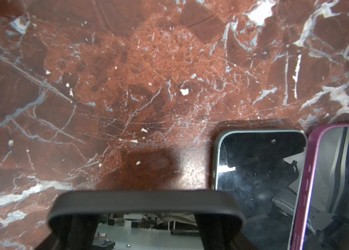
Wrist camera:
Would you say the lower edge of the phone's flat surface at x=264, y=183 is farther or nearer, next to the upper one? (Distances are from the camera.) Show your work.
Normal (right, down, forward): (0.22, 0.16, -0.96)
Result: farther
